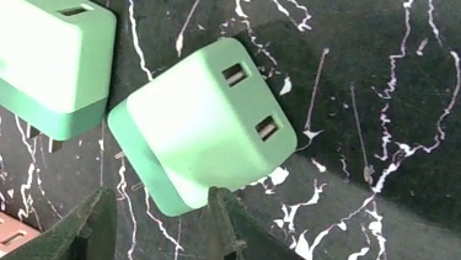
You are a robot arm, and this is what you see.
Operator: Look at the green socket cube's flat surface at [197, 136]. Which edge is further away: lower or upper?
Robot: Lower.
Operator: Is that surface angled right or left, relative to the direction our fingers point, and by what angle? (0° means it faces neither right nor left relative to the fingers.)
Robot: Left by 31 deg.
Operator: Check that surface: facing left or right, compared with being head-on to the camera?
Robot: Left.
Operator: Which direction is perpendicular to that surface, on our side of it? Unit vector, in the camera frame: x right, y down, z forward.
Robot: (-0.39, 0.34, -0.85)
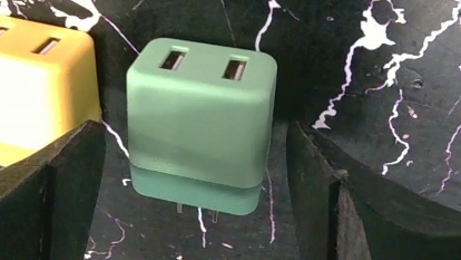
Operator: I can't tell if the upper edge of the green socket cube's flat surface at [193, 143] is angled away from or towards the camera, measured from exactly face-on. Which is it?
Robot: Towards.
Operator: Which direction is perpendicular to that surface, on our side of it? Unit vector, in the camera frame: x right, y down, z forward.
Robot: (-0.20, 0.56, -0.80)
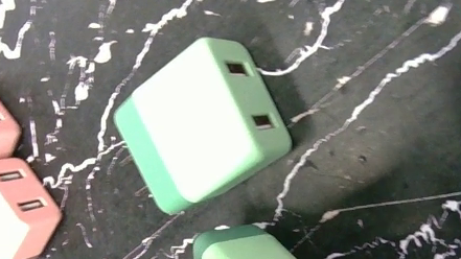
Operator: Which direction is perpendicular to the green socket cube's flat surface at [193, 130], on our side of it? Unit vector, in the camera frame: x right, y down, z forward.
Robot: (-0.48, 0.06, -0.88)
